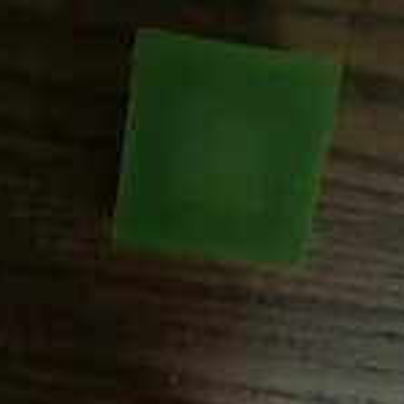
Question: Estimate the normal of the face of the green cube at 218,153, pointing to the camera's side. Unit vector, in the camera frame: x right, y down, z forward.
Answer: [0.07, 0.08, -0.99]

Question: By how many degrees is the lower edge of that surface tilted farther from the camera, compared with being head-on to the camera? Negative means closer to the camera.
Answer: 2

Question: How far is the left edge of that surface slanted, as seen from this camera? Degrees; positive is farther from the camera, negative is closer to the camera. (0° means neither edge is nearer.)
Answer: -5

